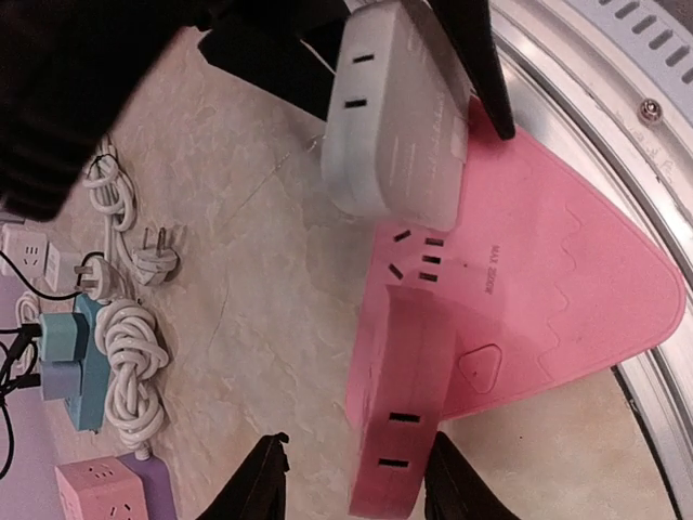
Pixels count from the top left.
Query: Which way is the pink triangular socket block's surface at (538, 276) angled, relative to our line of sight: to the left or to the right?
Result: Left.
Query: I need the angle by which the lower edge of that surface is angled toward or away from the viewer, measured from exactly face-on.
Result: Toward by 3°.
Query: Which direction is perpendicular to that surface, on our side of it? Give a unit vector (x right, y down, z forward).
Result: (-0.65, -0.08, -0.75)
